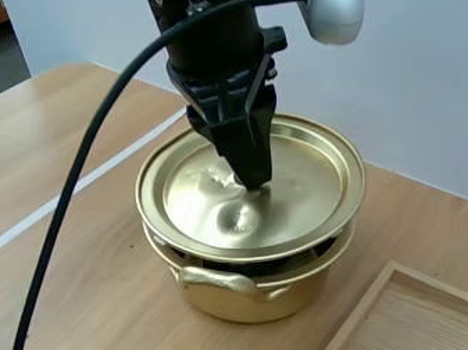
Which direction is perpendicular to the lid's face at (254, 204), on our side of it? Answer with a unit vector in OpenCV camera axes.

x=-0.05, y=-0.80, z=-0.60

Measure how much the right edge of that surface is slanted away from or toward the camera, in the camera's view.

2° toward the camera.

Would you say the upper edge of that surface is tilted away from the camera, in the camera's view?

Yep.

